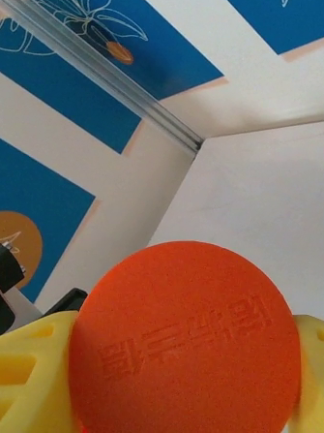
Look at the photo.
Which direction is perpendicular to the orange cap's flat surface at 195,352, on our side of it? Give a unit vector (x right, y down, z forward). (-0.04, -0.42, -0.91)
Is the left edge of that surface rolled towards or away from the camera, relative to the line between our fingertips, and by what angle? 0 degrees
